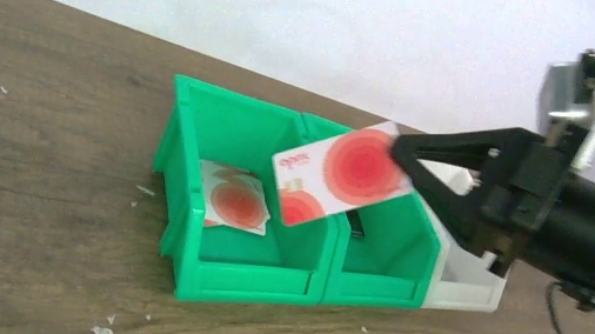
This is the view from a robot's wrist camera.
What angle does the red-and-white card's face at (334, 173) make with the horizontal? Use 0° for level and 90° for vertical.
51 degrees
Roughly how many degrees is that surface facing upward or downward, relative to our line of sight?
23 degrees up
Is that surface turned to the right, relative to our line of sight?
no
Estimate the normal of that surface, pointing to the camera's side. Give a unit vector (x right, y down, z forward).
[-0.28, -0.39, -0.88]
